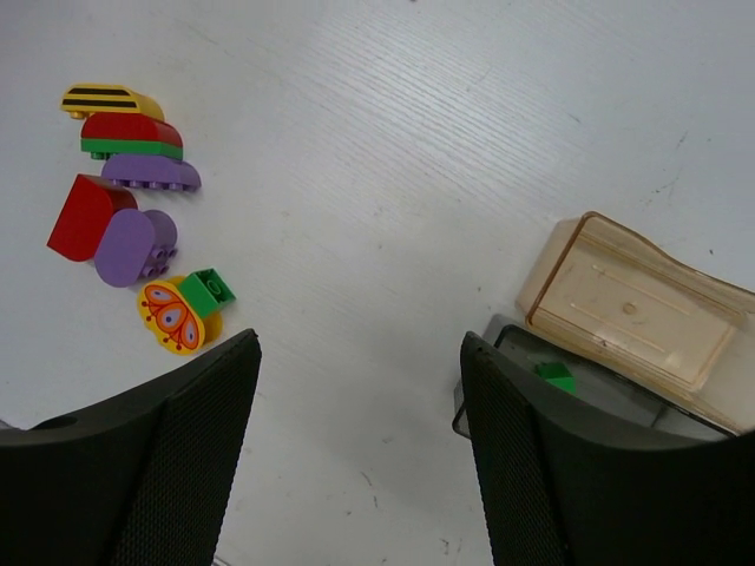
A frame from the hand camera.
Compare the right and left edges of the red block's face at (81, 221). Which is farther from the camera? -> the left edge
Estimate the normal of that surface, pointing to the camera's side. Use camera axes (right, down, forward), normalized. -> x=-0.11, y=0.12, z=-0.99
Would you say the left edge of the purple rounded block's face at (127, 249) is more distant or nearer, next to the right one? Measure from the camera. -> more distant
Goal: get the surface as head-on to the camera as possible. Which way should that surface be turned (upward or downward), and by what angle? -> turn it 4° upward
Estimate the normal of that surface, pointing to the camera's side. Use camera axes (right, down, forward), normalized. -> x=-0.10, y=0.12, z=-0.99
